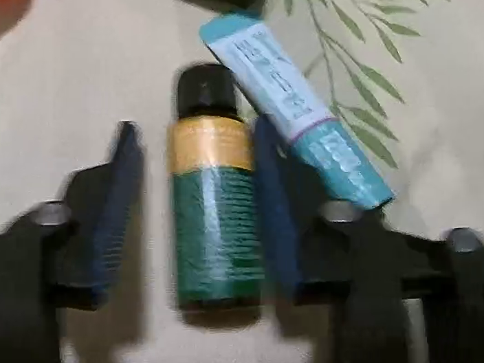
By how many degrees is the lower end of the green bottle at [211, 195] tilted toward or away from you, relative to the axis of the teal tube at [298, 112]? Away from me by 7 degrees
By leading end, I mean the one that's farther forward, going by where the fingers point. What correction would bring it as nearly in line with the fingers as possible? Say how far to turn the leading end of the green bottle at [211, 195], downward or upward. Turn it downward by 35 degrees
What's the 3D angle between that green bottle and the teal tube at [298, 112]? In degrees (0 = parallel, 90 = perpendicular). 25 degrees
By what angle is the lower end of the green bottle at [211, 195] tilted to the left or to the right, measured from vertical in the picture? To the right by 4 degrees
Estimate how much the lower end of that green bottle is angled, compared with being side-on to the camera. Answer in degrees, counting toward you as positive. 19
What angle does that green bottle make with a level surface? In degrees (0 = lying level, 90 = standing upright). 2 degrees
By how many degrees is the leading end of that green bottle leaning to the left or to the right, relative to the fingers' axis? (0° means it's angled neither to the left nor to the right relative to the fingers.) To the left by 3 degrees
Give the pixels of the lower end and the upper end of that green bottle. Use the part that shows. [220, 325] and [202, 63]
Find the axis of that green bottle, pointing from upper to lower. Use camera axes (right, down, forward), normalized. x=0.10, y=0.94, z=-0.32
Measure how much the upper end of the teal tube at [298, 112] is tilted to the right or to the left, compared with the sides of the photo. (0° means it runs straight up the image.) To the left by 39 degrees
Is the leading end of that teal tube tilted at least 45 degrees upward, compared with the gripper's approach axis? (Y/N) N
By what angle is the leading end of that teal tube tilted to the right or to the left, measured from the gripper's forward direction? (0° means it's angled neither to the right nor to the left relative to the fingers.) To the left by 26 degrees
